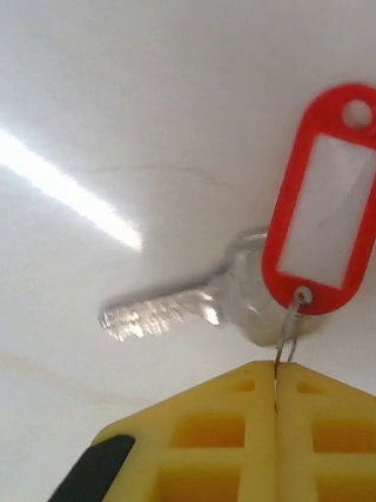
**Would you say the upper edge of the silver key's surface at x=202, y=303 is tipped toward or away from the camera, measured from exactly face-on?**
Toward

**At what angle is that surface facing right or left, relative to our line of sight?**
6° left

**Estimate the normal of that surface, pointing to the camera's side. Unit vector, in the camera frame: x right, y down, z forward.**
(-0.12, 0.41, -0.91)

